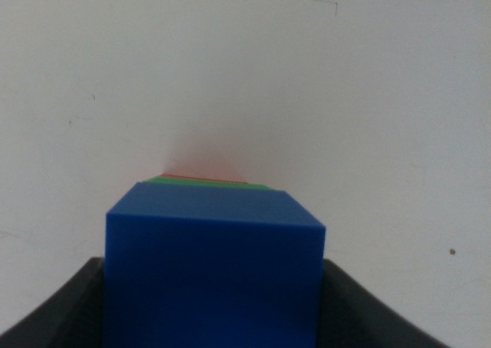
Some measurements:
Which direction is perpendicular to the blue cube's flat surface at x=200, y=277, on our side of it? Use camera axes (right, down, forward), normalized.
[0.13, 0.04, -0.99]

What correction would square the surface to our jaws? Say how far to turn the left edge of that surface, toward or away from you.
turn it 1 degree toward me

